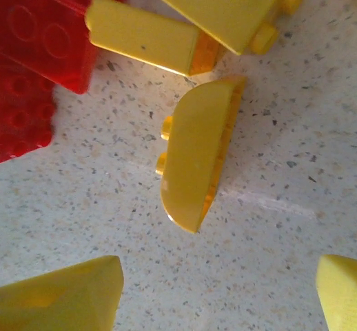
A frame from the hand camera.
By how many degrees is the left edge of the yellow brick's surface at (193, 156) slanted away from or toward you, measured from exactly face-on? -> 19° away.
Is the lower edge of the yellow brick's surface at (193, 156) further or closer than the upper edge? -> Further.
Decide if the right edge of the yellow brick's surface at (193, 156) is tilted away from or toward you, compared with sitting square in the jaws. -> Toward.
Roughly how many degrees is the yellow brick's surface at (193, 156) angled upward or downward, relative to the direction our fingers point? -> 4° up.
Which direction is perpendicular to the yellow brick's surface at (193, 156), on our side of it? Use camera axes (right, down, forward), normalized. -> (-0.36, 0.36, -0.86)
